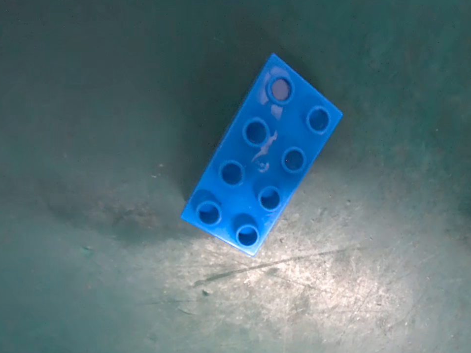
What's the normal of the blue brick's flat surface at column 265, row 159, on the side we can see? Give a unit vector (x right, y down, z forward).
[0.00, 0.18, -0.98]
